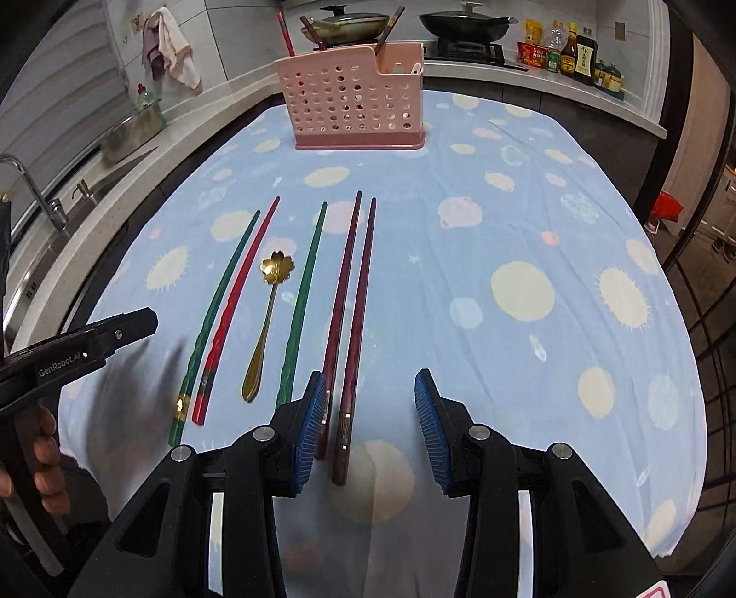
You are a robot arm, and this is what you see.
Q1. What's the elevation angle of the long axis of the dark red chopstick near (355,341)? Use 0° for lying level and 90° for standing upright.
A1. 1 degree

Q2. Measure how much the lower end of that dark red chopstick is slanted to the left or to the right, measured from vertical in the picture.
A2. 7 degrees left

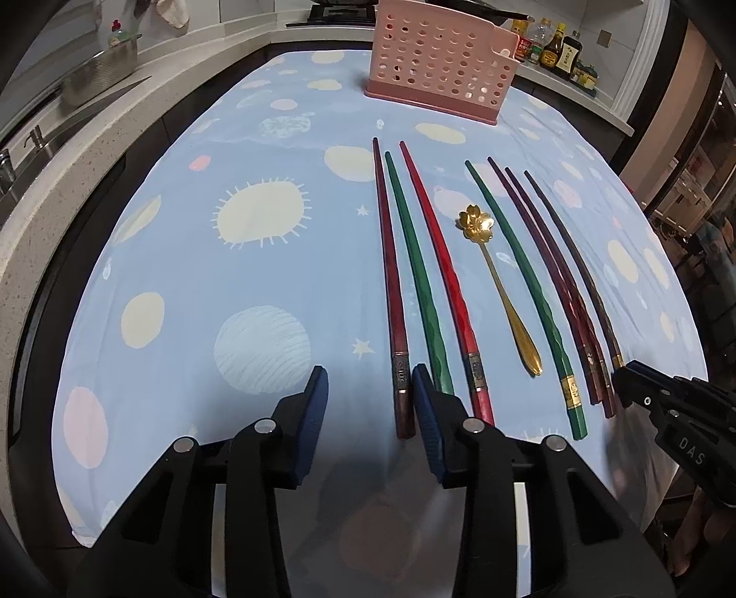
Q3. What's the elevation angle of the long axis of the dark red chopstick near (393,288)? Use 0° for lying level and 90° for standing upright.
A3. 0 degrees

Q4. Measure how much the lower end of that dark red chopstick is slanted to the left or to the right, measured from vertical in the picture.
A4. 6 degrees right

